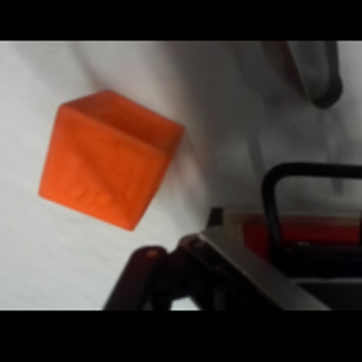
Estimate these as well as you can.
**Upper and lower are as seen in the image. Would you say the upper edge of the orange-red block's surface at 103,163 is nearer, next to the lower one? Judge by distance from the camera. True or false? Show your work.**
Normal (right, down, forward): [-0.16, 0.42, -0.89]
Result: true

